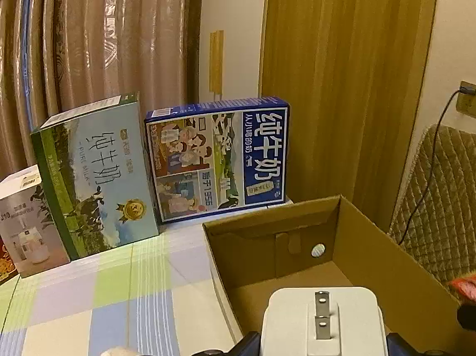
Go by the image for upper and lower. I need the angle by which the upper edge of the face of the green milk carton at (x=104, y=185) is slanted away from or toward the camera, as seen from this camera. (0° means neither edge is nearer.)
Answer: 24° toward
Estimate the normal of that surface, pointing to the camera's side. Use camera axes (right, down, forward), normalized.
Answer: (0.31, 0.40, -0.86)
